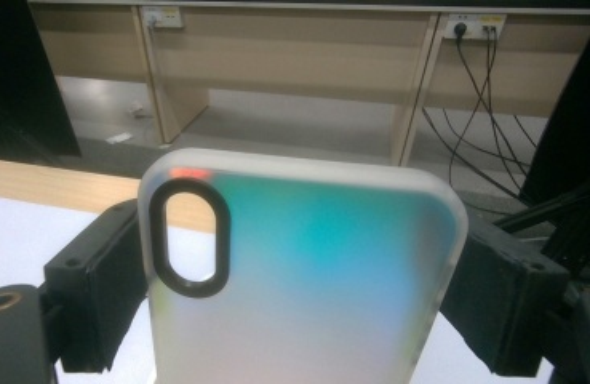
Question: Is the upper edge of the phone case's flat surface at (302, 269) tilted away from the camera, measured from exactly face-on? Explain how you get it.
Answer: Normal (right, down, forward): (0.04, 0.42, -0.91)
Result: No.

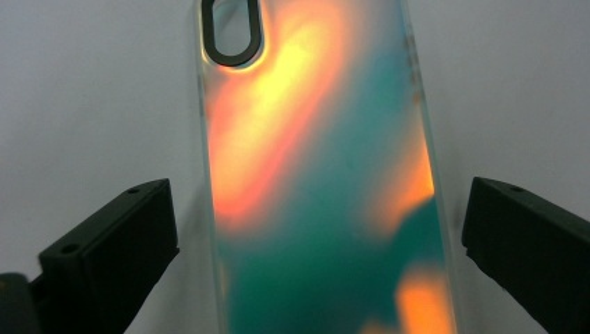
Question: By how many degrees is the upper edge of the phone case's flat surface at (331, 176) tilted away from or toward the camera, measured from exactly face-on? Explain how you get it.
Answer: Normal (right, down, forward): (-0.03, -0.12, -0.99)
Result: 5° away from the camera.

